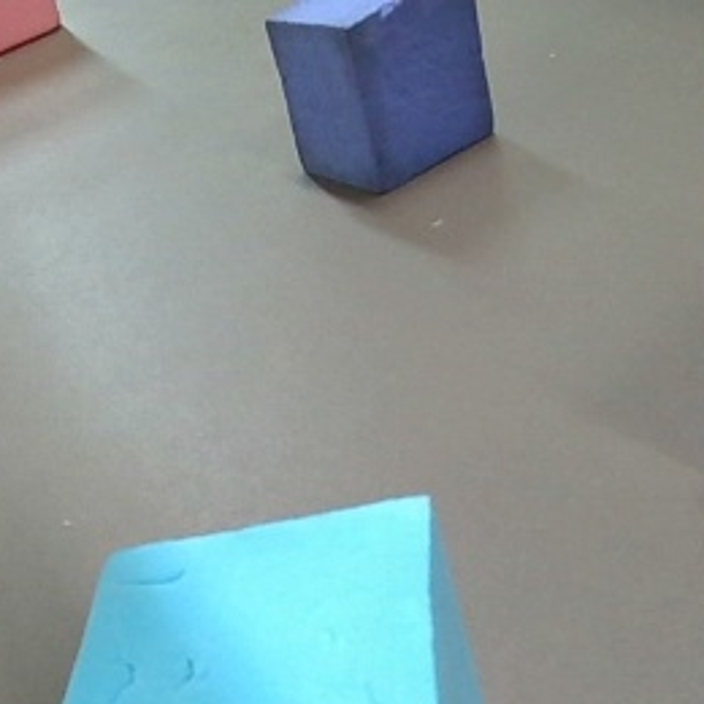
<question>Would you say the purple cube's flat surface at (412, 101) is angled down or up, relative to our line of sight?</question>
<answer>down</answer>
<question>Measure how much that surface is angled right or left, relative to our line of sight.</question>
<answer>right by 37°</answer>
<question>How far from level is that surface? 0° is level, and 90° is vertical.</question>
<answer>90°</answer>
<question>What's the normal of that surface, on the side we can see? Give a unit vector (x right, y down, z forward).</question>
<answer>[0.55, 0.30, -0.78]</answer>
